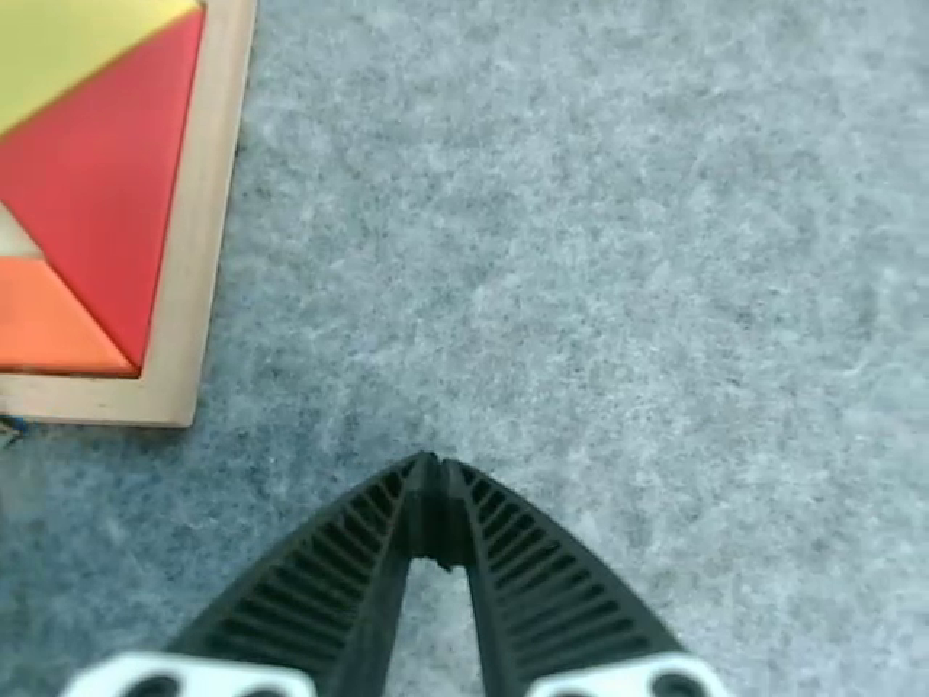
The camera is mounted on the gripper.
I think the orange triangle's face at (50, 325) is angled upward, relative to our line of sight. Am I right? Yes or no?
Yes.
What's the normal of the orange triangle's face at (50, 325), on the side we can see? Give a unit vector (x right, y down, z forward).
[0.01, -0.26, -0.97]
